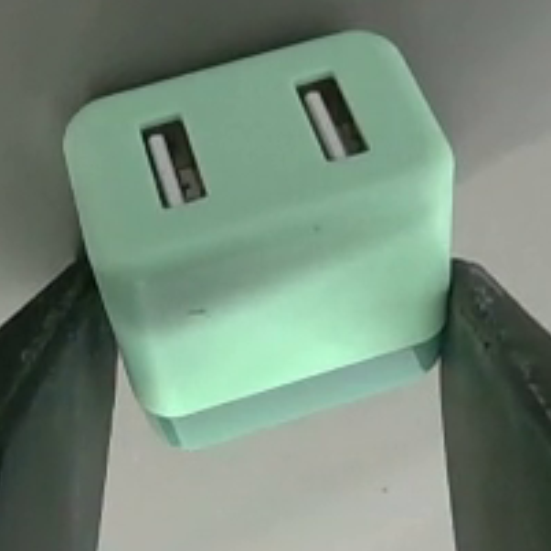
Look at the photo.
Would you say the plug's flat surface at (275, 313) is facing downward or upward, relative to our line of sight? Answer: down
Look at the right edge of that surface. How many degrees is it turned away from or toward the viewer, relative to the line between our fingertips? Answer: away by 15 degrees
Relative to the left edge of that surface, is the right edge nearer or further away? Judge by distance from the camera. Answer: further away
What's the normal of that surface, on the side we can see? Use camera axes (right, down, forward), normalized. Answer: x=0.25, y=0.78, z=-0.58
